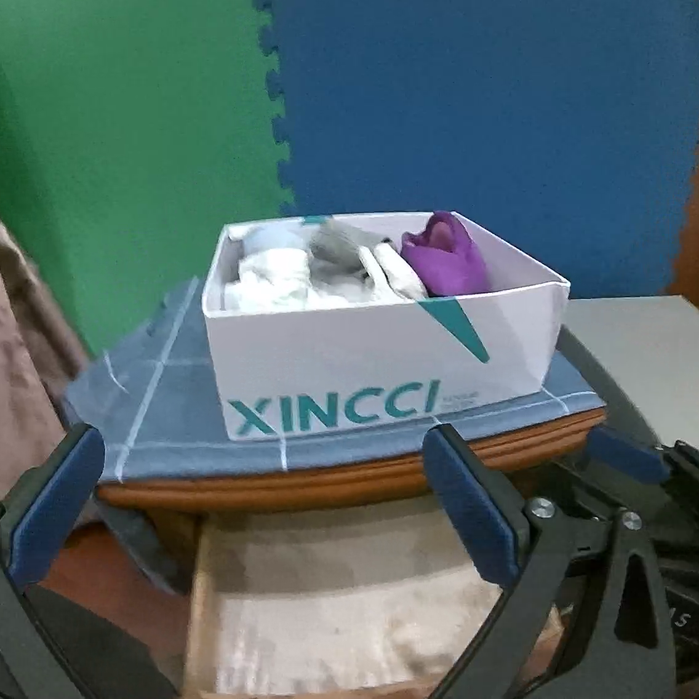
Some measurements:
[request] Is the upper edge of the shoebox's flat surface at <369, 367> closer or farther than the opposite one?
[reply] closer
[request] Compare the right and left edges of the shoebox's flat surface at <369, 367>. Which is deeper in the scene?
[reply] right
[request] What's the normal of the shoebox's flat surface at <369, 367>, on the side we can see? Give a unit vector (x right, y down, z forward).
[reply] (0.19, 0.57, -0.80)
